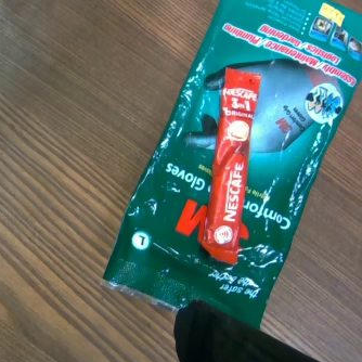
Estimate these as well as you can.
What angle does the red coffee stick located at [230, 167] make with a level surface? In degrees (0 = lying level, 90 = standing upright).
1°.
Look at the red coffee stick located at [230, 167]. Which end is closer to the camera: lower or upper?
The lower end.
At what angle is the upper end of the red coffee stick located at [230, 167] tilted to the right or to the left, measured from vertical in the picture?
7° to the right.
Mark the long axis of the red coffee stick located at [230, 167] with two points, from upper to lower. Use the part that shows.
[243, 67] and [218, 261]
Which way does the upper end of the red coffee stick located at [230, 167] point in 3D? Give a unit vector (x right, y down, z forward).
(0.12, -0.98, 0.15)
